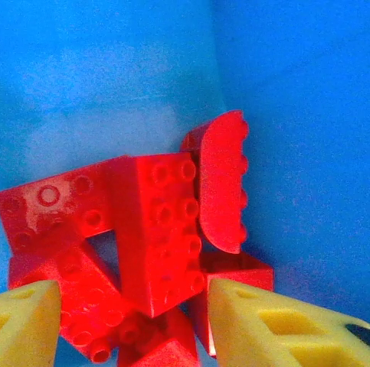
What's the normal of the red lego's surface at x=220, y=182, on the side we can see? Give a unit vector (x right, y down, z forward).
(0.31, 0.05, -0.95)
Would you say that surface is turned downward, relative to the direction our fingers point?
No
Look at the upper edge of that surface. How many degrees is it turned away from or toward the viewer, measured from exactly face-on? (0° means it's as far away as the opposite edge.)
3 deg toward
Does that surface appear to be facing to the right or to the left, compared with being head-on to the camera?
Right
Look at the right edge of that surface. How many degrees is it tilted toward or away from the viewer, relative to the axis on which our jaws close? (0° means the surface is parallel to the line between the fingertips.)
8 deg away
